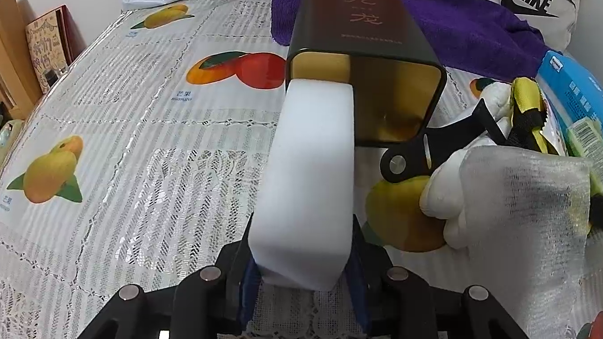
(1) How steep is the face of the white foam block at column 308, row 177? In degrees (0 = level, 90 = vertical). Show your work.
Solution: Normal (right, down, forward): [0.06, -0.59, -0.81]
Up: [0.03, -0.58, -0.81]
Result: 2 degrees
